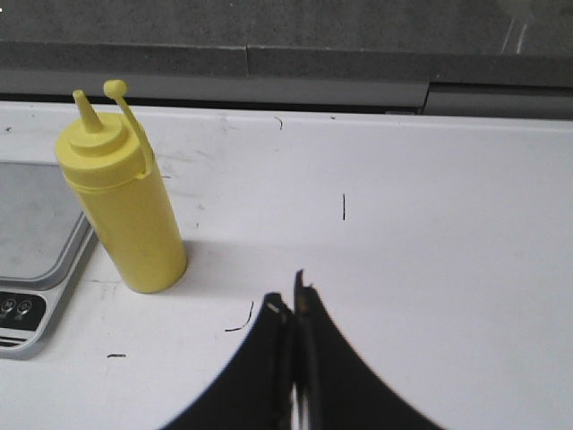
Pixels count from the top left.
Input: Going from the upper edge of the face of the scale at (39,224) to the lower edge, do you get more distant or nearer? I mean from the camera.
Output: nearer
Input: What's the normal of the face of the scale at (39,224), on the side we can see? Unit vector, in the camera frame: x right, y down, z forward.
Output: (0.00, -0.62, -0.78)
